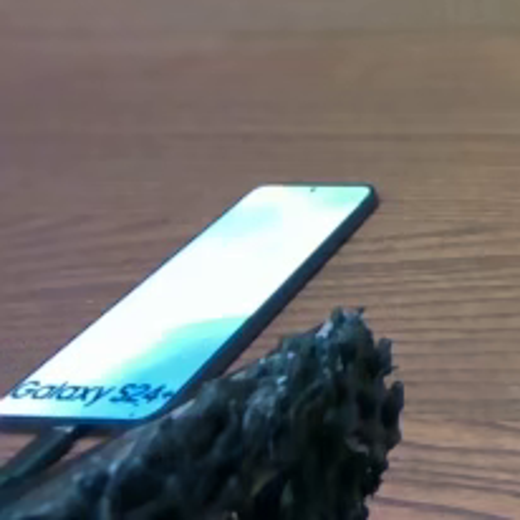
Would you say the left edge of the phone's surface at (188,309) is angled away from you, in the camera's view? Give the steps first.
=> Normal (right, down, forward): x=-0.35, y=-0.79, z=-0.50
Result: yes
